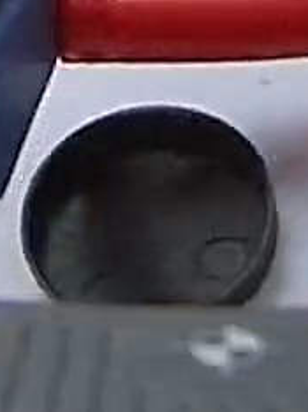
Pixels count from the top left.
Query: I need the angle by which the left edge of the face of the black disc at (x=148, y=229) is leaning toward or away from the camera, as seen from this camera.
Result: Away from the camera by 16 deg
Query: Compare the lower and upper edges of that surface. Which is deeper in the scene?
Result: The upper edge
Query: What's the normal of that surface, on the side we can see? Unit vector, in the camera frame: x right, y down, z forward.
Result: [-0.24, -0.42, -0.87]
